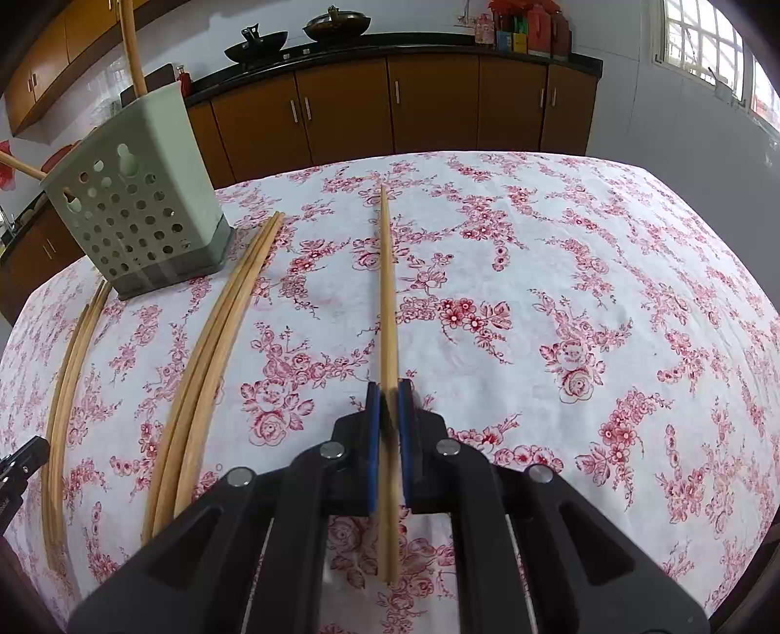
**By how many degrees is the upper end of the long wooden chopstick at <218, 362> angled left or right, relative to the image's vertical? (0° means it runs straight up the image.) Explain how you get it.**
Ends: upper <283, 213>; lower <182, 518>
Result: 18 deg right.

